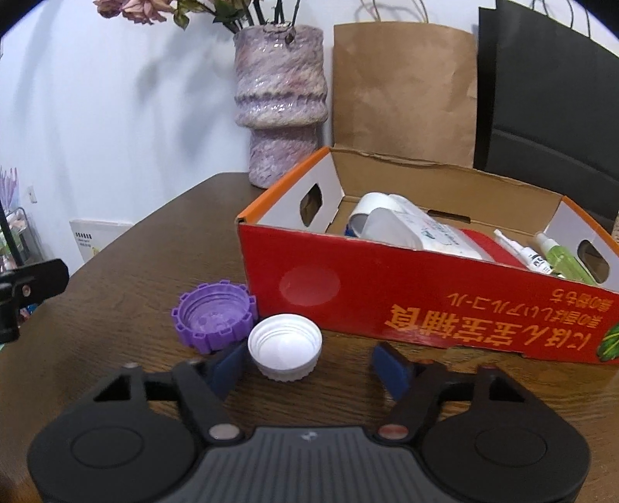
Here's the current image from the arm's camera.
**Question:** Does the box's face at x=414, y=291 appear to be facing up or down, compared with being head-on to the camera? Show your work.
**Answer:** Normal (right, down, forward): (-0.27, 0.54, -0.80)
Result: Down.

